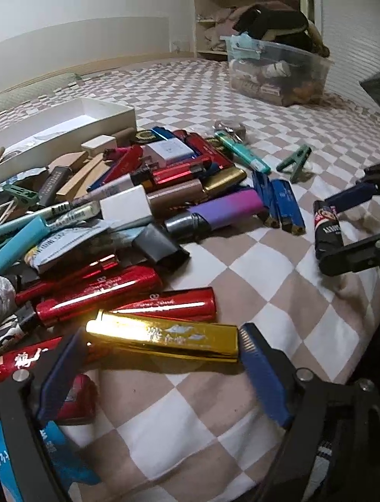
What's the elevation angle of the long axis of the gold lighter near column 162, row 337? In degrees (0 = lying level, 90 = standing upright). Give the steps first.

Ends: right column 239, row 346; left column 86, row 323
Axis, left to right (right, down, forward): (0.99, 0.12, 0.00)
Up: (0.11, -0.61, -0.78)
Result: 2°

